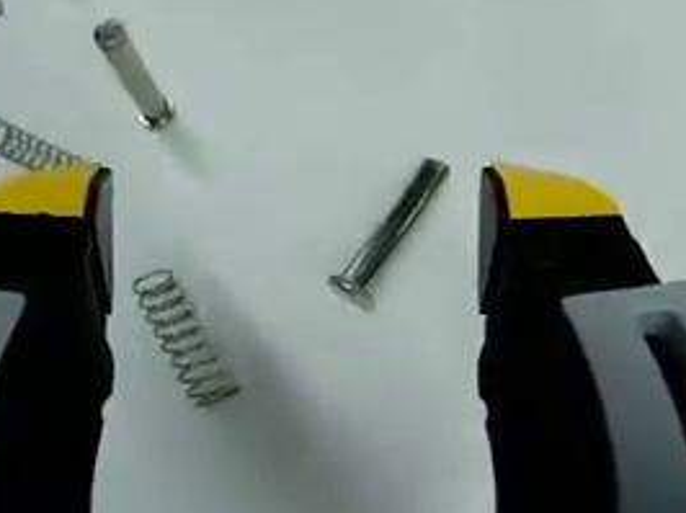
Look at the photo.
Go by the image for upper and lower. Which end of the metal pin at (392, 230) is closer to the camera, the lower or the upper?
the lower end
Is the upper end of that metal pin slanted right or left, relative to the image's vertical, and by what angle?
right by 36°
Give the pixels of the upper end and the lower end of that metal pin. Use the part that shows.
(440, 162) and (342, 295)
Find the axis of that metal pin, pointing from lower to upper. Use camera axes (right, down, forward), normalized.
(0.59, -0.80, 0.14)
